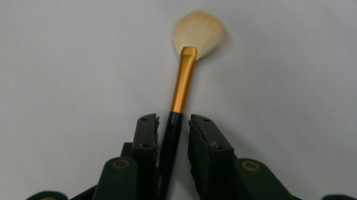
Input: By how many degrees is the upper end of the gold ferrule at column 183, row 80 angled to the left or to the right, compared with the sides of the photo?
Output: To the right by 12°.
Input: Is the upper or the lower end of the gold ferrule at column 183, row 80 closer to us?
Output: The lower end.
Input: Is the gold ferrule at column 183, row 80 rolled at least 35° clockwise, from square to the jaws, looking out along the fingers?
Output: No.
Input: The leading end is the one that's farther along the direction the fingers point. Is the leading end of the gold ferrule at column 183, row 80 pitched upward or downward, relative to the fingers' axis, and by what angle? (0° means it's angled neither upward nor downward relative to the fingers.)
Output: Upward by 67°.
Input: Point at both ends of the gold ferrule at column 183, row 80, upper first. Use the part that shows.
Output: column 190, row 46 and column 176, row 112
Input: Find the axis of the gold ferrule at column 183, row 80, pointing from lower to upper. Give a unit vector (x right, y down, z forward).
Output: (0.20, -0.96, 0.19)
